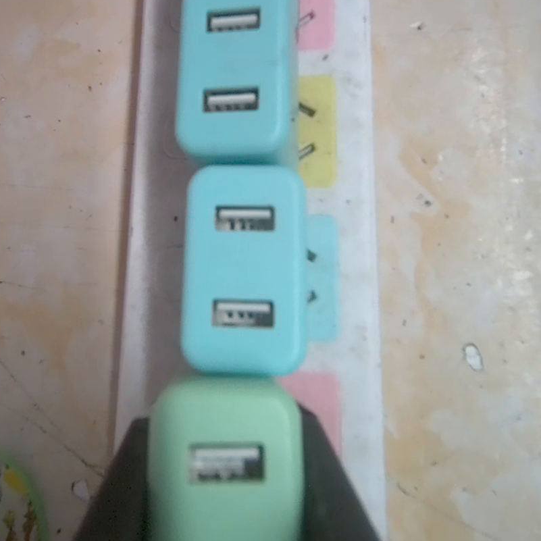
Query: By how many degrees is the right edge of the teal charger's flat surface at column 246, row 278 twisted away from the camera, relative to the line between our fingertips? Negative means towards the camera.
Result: -8
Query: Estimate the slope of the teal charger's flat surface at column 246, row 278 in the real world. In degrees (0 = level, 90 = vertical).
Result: 3°
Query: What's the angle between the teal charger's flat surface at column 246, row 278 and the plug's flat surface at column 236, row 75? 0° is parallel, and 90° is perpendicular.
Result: 2°
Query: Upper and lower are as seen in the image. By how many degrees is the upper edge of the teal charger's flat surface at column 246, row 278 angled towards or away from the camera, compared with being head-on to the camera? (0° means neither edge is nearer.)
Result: 1° away from the camera
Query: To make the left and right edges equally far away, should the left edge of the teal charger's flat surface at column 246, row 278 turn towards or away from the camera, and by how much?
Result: turn it 5° towards the camera
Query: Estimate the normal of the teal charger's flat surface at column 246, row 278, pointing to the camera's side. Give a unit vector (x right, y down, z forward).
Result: (-0.04, -0.04, -1.00)
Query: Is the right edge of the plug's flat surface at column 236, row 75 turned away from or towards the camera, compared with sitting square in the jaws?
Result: towards the camera
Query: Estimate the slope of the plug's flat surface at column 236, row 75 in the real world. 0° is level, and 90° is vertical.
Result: 1°
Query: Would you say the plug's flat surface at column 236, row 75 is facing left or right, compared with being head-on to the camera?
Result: left
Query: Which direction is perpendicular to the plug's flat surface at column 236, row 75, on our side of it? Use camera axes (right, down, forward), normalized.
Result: (-0.07, -0.04, -1.00)
